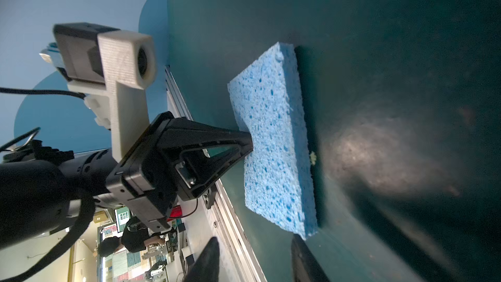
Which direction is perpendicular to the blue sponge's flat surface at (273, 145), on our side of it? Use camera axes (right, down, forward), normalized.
[-0.83, 0.17, -0.52]
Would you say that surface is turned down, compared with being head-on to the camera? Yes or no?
yes
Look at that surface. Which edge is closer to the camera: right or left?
right
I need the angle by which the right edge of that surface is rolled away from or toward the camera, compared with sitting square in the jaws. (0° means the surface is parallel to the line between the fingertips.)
toward by 57 degrees
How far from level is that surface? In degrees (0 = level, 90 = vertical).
1 degree
